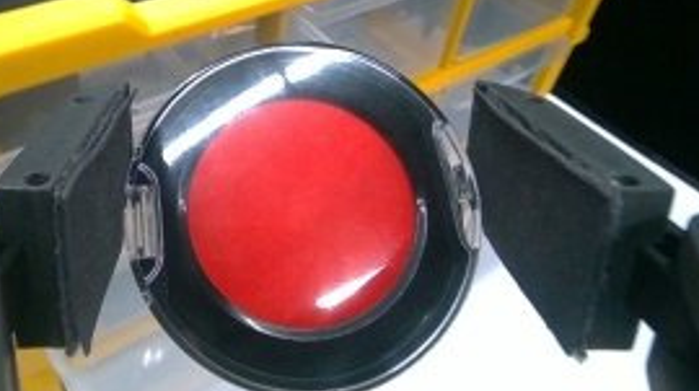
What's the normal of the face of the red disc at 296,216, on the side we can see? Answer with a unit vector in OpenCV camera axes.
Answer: x=0.23, y=-0.13, z=-0.96
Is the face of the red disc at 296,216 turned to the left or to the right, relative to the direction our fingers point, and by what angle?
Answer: 4° right
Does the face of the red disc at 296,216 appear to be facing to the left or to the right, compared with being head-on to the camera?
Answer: Right
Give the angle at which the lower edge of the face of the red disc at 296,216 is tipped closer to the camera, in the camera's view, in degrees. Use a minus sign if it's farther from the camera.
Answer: 5
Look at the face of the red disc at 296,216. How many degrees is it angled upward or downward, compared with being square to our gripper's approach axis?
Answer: 35° up
